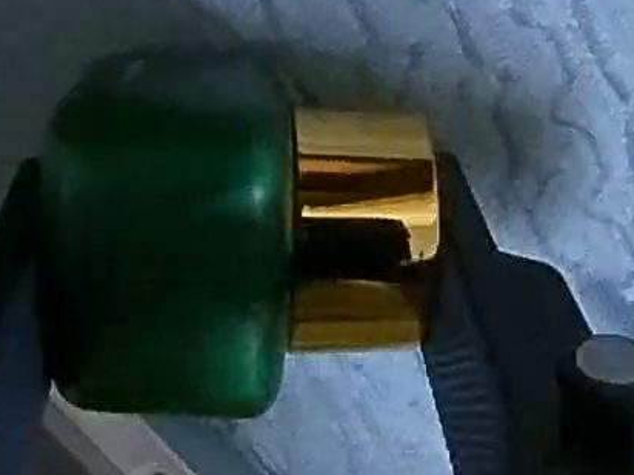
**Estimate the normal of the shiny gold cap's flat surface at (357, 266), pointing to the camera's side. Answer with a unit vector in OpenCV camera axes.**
(0.04, 0.26, -0.97)

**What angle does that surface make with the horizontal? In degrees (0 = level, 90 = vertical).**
15°

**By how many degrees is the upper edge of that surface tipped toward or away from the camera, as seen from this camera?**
toward by 17°

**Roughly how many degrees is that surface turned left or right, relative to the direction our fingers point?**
left by 3°

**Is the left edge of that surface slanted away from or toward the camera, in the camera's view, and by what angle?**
toward by 5°

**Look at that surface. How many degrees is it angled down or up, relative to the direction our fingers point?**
up by 18°

